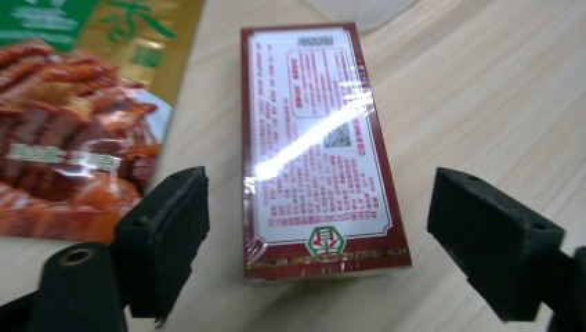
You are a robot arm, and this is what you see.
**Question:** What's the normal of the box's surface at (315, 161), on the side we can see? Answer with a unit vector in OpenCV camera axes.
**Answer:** x=0.00, y=-0.40, z=-0.92

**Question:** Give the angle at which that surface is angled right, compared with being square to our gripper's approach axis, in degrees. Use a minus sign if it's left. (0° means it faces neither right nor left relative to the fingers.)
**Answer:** 0

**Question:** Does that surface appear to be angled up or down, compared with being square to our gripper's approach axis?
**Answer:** up

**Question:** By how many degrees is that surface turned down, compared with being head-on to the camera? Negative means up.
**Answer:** -25

